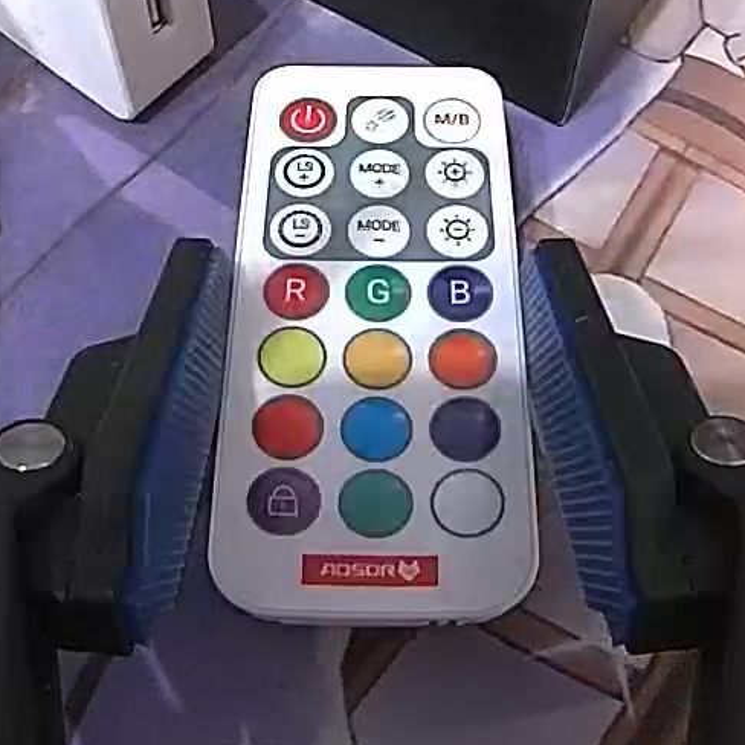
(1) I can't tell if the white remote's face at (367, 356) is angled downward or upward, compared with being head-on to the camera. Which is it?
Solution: Upward
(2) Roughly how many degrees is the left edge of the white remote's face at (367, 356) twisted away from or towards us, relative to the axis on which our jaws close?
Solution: 2° away from us
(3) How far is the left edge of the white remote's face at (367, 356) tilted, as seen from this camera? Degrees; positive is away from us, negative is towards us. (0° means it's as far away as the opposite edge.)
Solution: 2
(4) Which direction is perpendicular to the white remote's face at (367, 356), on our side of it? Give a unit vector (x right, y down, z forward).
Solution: (-0.02, -0.37, -0.93)
